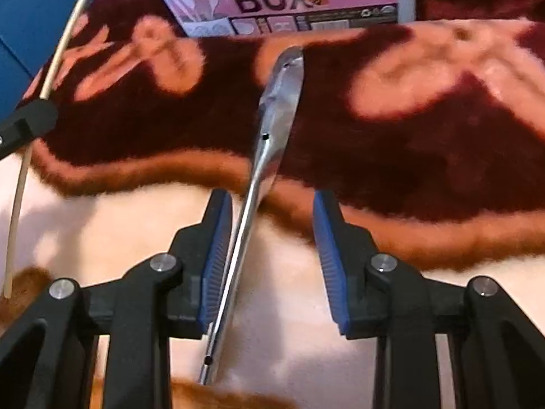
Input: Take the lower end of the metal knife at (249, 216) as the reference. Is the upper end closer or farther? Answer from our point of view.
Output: farther
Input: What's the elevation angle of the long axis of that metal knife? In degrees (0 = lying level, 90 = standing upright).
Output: 2 degrees
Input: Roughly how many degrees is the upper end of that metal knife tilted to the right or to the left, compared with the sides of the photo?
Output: right by 15 degrees
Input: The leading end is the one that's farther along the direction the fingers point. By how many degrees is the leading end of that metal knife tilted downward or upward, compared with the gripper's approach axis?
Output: up by 39 degrees
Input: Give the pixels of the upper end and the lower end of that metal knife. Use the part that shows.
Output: (295, 46) and (202, 383)
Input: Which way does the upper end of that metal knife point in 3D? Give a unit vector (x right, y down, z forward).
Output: x=0.22, y=-0.91, z=0.35
